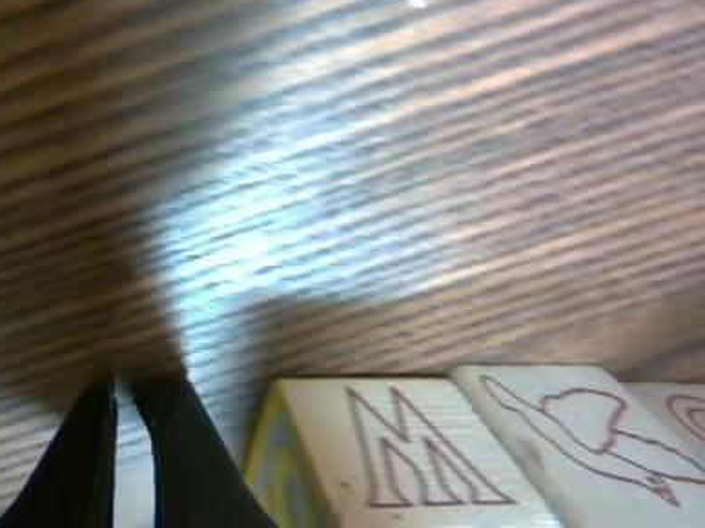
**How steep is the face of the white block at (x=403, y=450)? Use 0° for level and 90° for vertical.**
89 degrees

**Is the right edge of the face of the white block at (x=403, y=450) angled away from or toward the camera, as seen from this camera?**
away from the camera

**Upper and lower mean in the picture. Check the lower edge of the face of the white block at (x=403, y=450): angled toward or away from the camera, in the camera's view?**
toward the camera

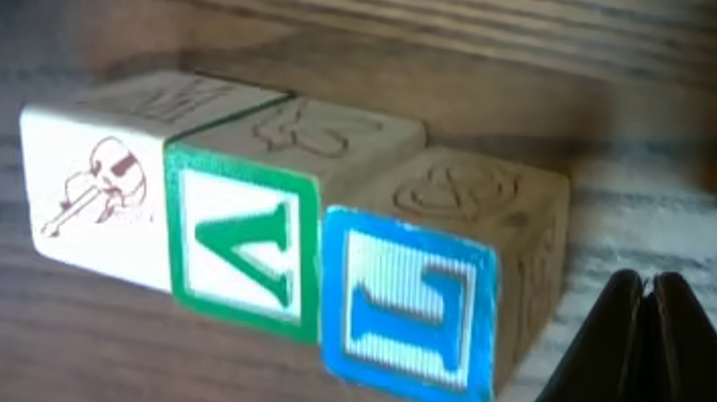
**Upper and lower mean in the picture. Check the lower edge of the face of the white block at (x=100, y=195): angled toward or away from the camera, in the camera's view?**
away from the camera

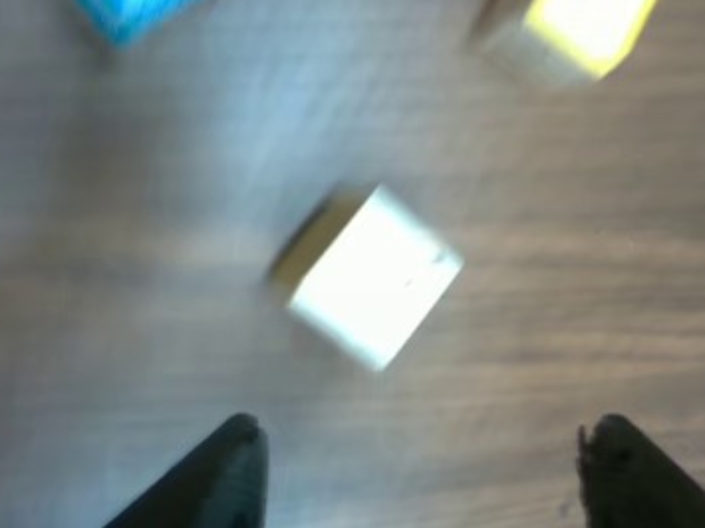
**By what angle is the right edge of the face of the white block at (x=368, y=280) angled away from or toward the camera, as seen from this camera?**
away from the camera by 17 degrees

